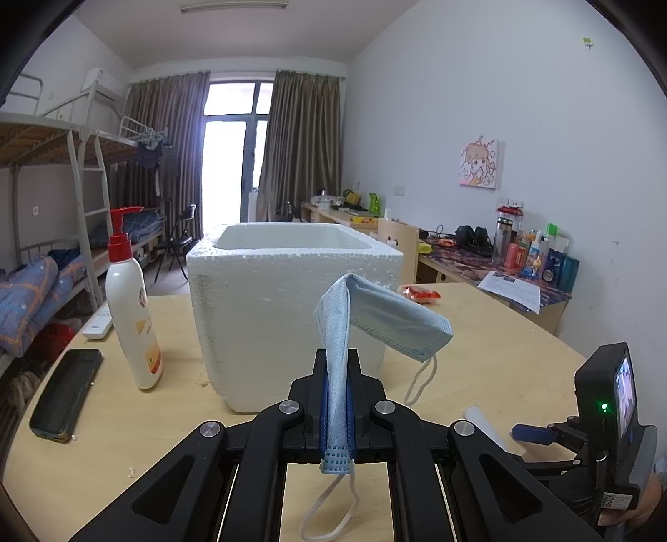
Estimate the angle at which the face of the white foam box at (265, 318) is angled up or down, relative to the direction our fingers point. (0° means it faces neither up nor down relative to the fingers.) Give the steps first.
Normal (right, down, forward): [0.29, 0.32, -0.90]
Fingers: [0.00, -0.19, 0.98]
Result: Down by 8°.

